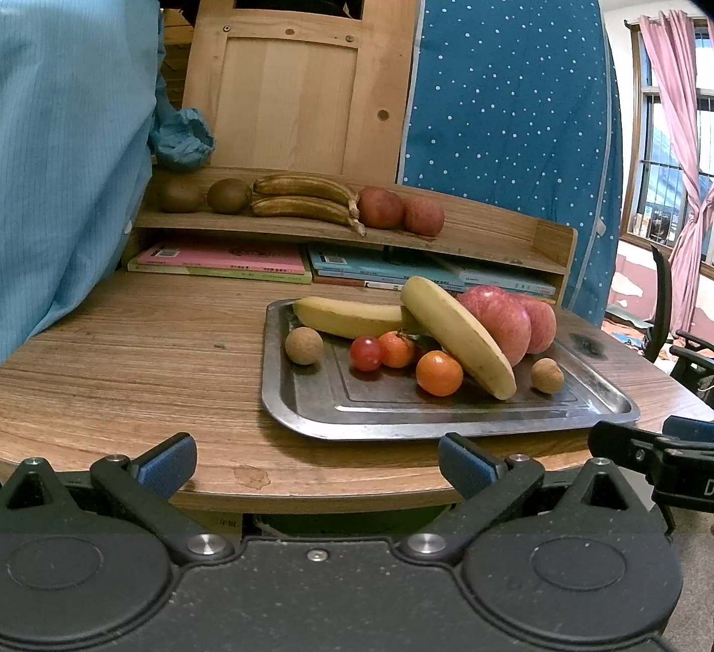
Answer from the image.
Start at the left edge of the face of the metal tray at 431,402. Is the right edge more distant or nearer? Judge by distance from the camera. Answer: More distant.
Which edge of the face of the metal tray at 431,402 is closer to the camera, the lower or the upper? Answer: Lower.
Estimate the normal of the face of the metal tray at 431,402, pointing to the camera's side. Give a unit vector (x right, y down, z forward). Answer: x=0.16, y=-0.92, z=-0.37
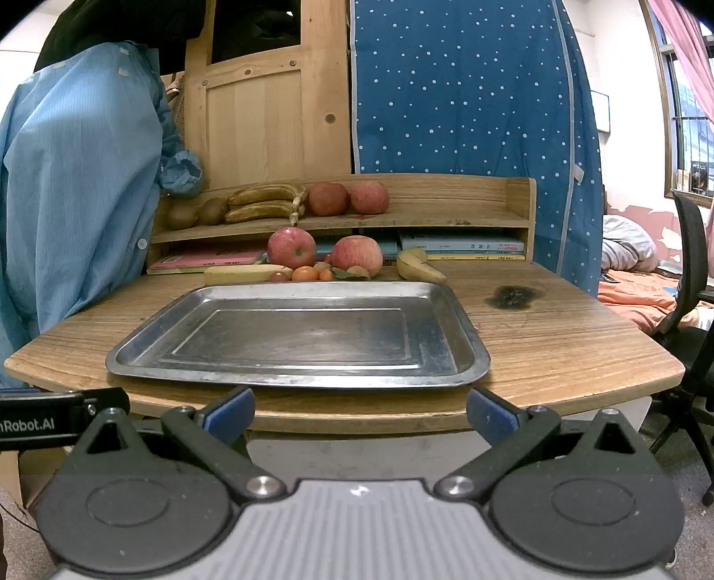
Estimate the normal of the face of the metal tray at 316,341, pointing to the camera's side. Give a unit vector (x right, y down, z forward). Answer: x=-0.05, y=-0.93, z=-0.35
